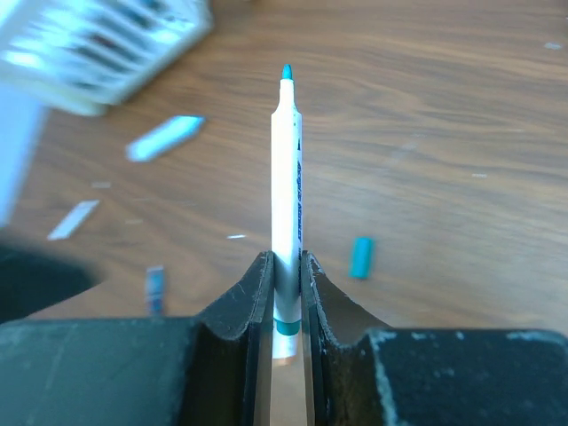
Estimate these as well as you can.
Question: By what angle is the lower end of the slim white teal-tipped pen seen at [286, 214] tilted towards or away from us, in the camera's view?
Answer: 0 degrees

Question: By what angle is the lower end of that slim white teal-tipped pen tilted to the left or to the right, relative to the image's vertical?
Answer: 0 degrees

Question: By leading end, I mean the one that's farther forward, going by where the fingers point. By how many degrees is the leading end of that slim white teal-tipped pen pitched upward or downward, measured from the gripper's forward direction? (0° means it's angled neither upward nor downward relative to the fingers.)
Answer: 40 degrees up

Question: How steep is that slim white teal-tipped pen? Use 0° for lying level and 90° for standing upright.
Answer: 11 degrees

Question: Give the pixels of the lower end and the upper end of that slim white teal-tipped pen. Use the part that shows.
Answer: [287, 362] and [286, 65]

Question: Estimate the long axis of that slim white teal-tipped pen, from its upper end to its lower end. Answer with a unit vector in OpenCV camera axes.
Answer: x=0.00, y=1.00, z=-0.01

